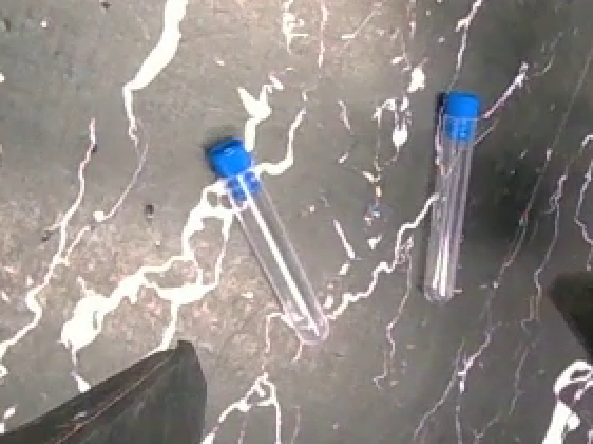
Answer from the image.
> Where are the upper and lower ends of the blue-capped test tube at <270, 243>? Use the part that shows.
<222, 141> and <317, 342>
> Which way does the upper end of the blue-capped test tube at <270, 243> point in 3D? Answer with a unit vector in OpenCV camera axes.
(-0.37, -0.82, -0.43)
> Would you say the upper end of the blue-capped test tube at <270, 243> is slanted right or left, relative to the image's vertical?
Left
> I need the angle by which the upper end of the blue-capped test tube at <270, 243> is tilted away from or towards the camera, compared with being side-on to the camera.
Towards by 27 degrees
